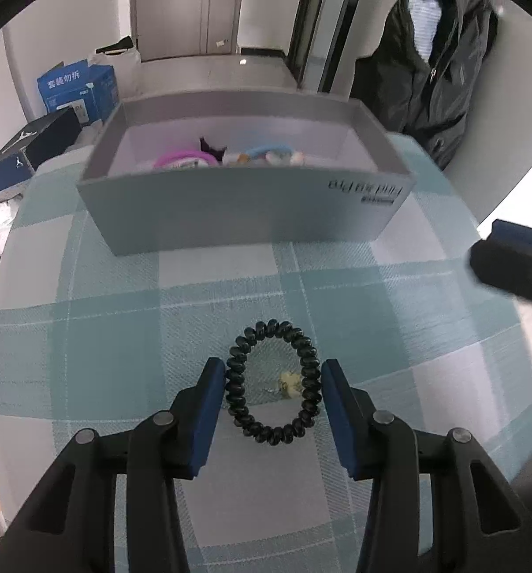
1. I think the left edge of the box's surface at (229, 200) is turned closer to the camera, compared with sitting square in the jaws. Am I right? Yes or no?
Yes.
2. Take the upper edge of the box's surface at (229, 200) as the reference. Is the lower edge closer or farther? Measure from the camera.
Farther.
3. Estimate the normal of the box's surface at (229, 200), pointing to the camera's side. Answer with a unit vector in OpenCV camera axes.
x=0.14, y=0.89, z=-0.43
